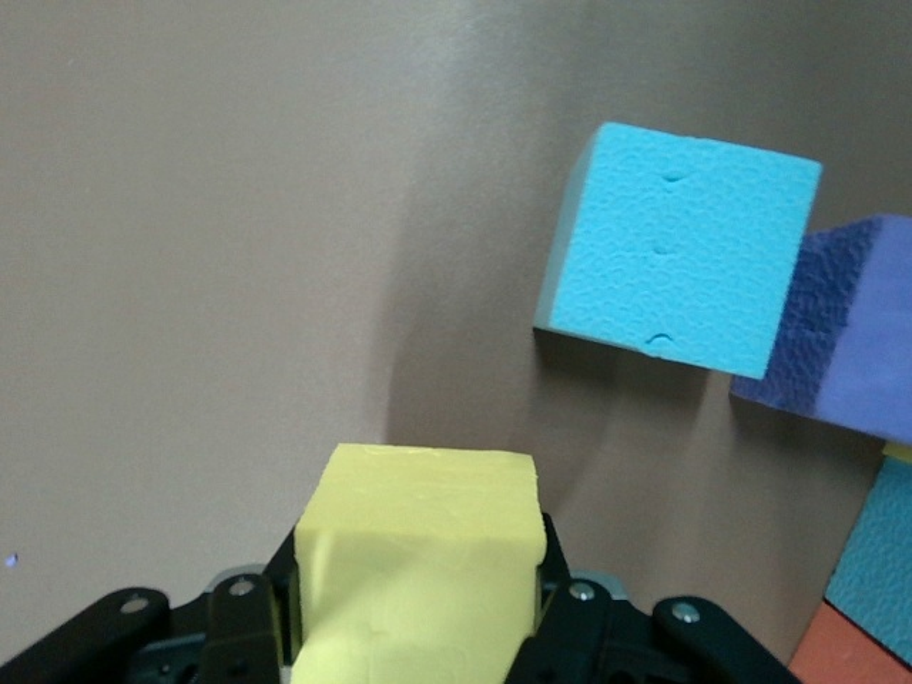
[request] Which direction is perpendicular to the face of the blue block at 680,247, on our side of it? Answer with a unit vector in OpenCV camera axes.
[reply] (-0.06, 0.03, -1.00)
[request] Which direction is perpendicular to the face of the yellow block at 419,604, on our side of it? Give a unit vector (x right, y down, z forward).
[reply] (0.00, 0.05, -1.00)
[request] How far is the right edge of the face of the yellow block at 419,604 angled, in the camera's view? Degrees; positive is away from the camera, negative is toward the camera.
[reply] -4
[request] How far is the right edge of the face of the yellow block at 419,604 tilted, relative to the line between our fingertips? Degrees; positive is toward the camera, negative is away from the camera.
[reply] -1
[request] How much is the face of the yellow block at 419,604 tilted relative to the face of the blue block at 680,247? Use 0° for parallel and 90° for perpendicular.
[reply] 4°
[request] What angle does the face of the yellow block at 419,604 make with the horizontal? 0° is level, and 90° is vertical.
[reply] 4°
